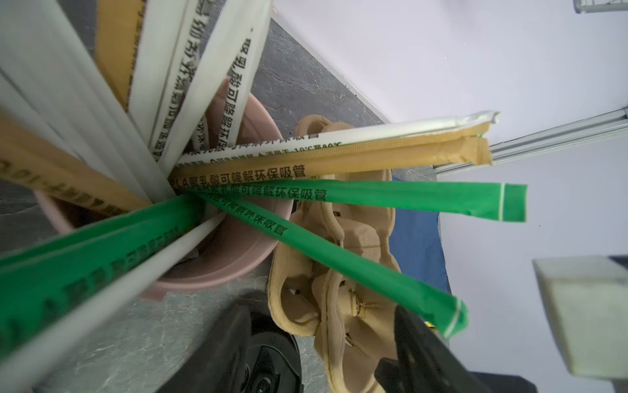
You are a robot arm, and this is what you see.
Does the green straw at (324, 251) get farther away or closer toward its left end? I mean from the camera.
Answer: Farther away
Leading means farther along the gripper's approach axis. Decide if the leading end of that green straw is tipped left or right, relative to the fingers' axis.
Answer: Left
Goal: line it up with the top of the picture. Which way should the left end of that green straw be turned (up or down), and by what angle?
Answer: Turn it 27° down
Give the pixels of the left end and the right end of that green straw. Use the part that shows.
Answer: (203, 189) and (467, 323)
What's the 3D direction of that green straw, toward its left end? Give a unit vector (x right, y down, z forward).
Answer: x=-0.82, y=-0.29, z=0.50
